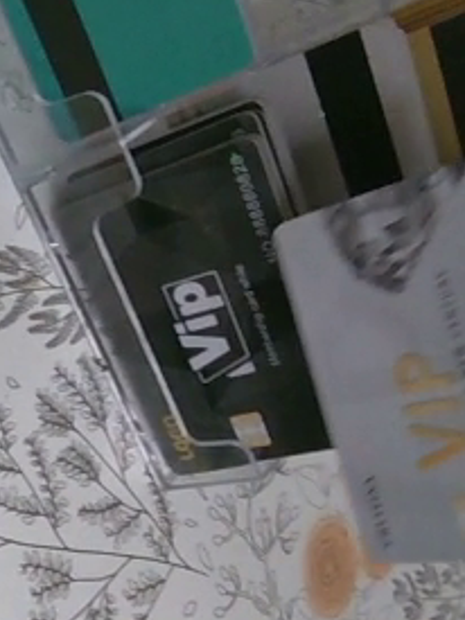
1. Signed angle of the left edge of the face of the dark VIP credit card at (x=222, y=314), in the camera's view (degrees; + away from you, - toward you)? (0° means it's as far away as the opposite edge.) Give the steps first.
Normal (right, down, forward): [-0.17, 0.42, -0.89]
Result: 11
